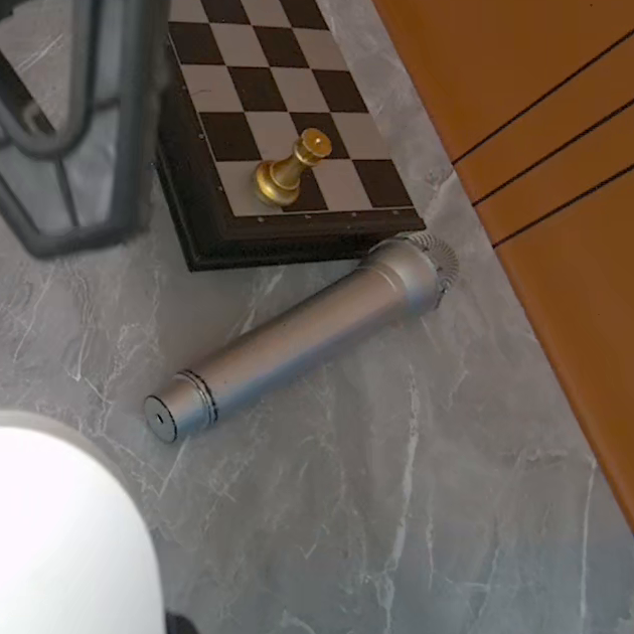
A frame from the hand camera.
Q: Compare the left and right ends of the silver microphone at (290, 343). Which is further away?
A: right
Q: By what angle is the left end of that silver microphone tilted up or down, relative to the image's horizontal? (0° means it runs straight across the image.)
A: down by 31°
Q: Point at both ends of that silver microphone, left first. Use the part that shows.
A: (149, 426) and (452, 248)
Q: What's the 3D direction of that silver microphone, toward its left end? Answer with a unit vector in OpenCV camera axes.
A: x=-0.63, y=0.38, z=-0.68
